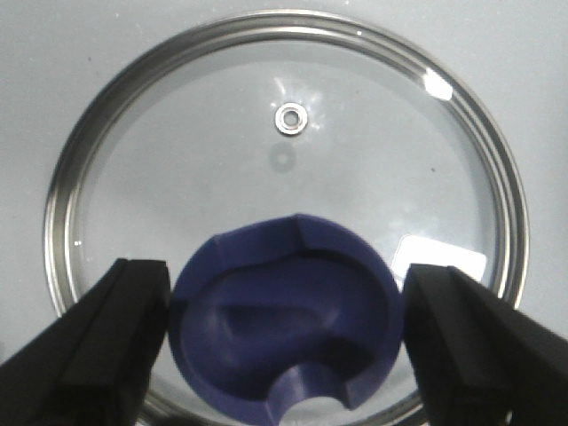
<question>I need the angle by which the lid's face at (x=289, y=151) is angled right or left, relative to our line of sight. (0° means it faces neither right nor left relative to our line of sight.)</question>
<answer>1 deg right</answer>
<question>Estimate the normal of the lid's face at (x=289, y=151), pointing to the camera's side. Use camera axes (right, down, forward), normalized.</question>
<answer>[0.00, 0.24, -0.97]</answer>
